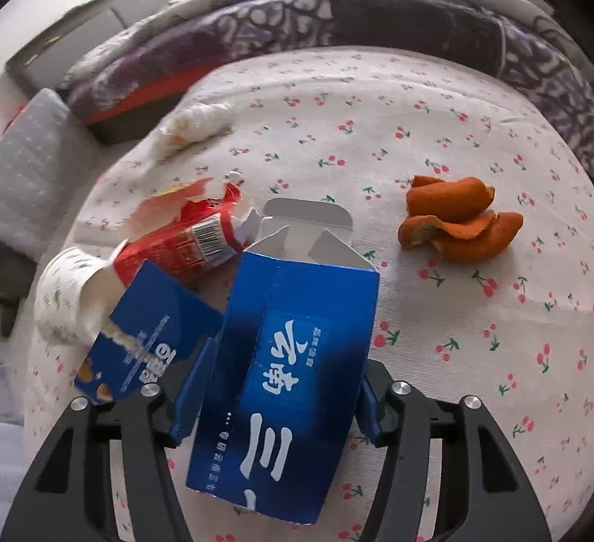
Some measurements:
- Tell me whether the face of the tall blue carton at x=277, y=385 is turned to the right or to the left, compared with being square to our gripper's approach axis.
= To the left.
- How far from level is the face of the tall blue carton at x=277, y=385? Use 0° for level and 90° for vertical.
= 4°.
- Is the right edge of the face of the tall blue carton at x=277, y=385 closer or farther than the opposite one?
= Closer.
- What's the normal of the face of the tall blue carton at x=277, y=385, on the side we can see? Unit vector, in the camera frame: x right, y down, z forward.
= [-0.13, -0.33, -0.94]
